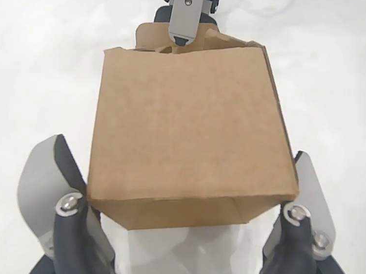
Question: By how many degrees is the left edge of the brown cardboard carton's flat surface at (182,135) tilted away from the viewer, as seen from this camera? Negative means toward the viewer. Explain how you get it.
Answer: Normal (right, down, forward): (0.00, -0.52, -0.86)
Result: 0

